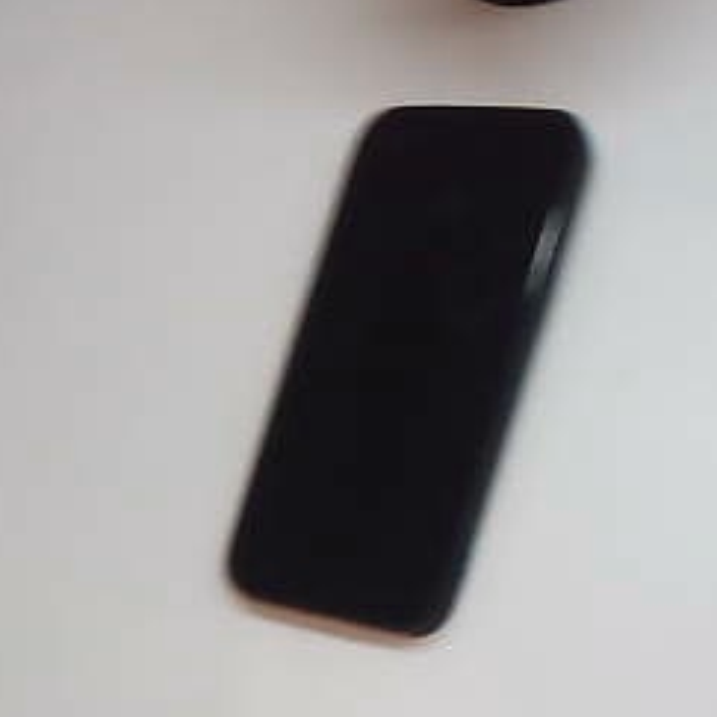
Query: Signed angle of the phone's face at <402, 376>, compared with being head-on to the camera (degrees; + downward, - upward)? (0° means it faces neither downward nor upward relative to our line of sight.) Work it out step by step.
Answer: Normal (right, down, forward): (-0.48, -0.42, -0.77)
Result: -27
